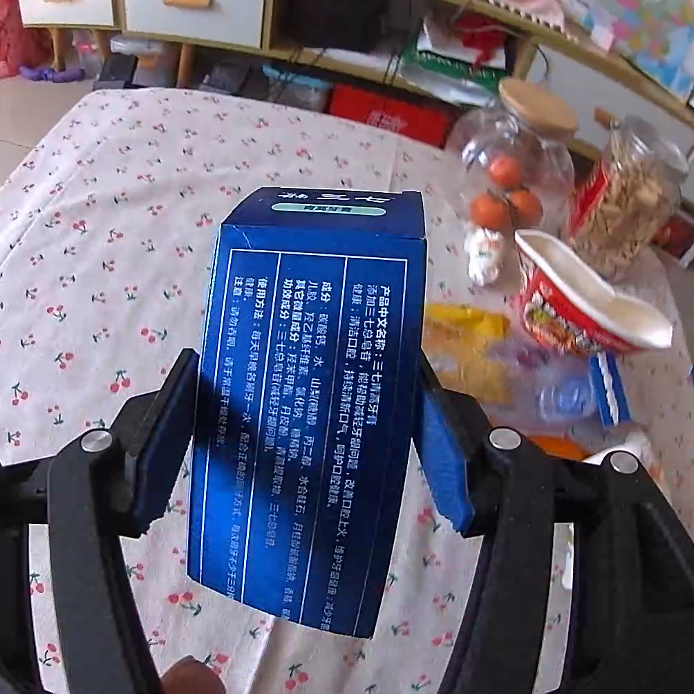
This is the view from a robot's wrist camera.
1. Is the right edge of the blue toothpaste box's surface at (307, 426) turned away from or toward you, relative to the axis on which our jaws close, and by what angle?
Toward me by 13°.
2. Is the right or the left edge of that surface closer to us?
The right edge.
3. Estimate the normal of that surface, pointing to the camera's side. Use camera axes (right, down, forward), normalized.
x=-0.11, y=-0.02, z=-0.99
